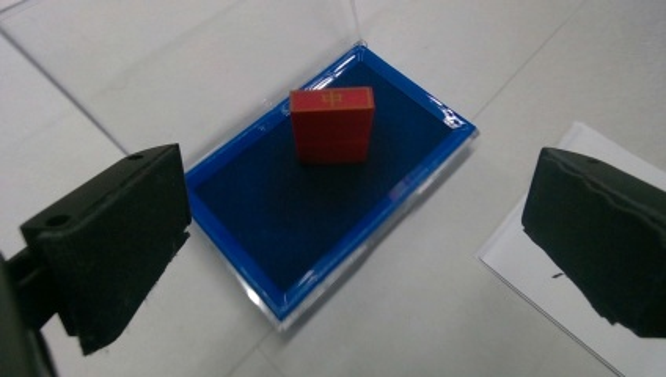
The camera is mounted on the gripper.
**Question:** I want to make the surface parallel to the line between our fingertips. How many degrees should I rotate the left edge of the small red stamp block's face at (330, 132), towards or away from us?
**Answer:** turn it away from us by 1 degree

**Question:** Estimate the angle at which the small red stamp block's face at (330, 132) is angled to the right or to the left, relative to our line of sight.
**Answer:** right by 2 degrees

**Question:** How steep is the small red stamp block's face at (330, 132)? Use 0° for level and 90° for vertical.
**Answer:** 89 degrees

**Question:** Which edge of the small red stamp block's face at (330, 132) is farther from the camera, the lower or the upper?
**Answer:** lower

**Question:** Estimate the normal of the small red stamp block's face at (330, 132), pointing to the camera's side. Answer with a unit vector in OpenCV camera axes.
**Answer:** [0.03, 0.90, -0.44]

